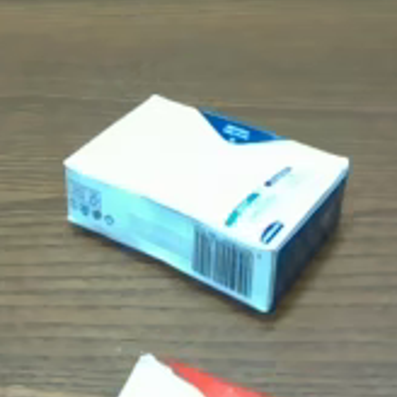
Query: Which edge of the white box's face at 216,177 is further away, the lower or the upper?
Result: the upper edge
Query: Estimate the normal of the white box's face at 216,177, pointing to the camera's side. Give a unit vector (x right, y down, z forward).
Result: x=0.06, y=-0.80, z=-0.59
